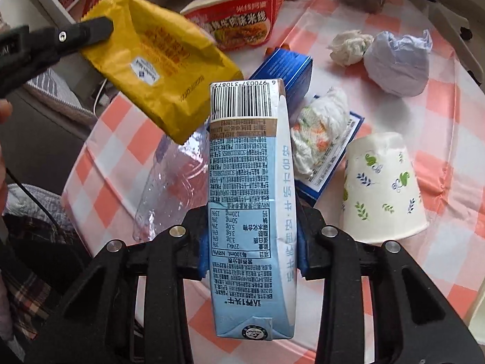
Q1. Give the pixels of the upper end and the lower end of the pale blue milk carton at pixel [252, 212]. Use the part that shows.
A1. [249, 79] and [256, 341]

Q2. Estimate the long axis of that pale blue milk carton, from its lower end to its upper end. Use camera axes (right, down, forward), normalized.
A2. (-0.02, -1.00, 0.08)

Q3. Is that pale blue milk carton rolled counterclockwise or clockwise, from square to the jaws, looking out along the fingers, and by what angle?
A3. 2 deg CCW

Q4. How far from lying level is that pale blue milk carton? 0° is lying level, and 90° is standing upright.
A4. 10 deg

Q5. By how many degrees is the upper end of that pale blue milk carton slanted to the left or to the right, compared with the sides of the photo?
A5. 2 deg left

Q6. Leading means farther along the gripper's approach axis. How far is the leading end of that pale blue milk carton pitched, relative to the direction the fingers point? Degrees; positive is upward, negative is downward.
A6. 59

